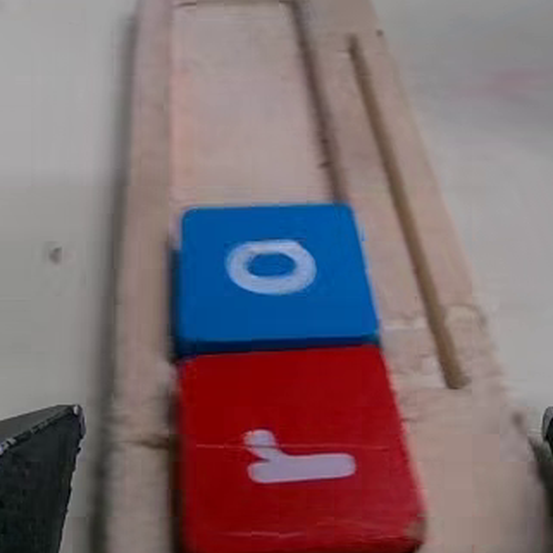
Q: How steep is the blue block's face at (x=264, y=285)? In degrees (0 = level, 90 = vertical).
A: 1 degree
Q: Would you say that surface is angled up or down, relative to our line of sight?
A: up
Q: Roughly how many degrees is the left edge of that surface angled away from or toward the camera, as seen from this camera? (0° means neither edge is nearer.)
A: 2 degrees toward the camera
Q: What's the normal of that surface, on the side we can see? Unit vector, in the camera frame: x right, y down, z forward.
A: x=0.04, y=-0.70, z=-0.71
